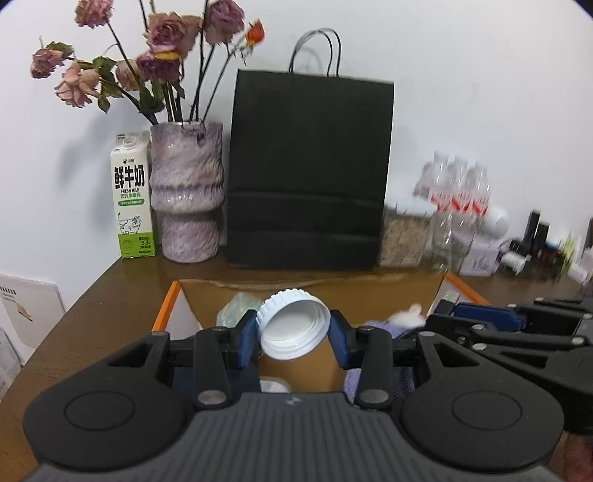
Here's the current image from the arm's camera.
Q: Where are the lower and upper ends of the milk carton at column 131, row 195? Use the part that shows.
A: column 141, row 257 and column 127, row 132
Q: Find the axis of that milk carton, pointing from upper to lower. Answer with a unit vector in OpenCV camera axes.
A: [-0.02, 0.94, 0.34]
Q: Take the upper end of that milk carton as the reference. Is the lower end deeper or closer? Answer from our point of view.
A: deeper
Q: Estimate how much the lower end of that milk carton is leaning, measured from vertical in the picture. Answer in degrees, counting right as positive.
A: 6
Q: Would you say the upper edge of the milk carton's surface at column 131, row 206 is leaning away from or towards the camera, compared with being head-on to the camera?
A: towards
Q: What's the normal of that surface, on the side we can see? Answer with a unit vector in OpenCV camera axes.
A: [0.33, 0.33, -0.88]
